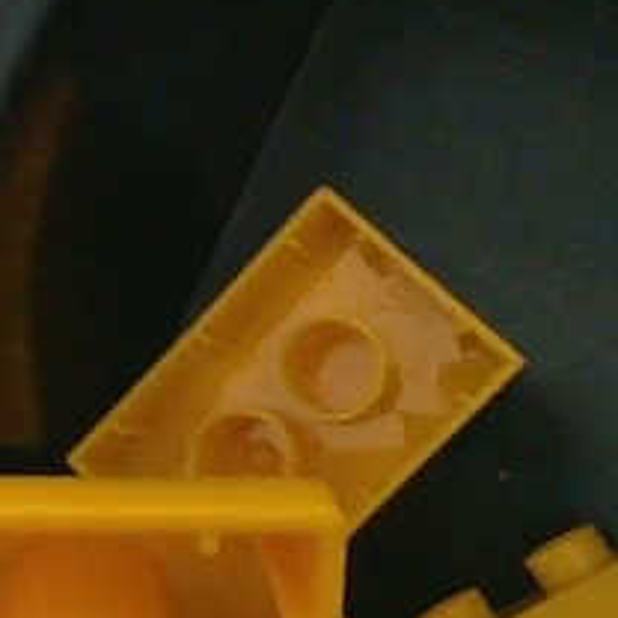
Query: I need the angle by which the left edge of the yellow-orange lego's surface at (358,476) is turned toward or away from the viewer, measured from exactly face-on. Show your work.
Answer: Normal (right, down, forward): (-0.19, -0.12, -0.97)
Result: 9 degrees away from the viewer
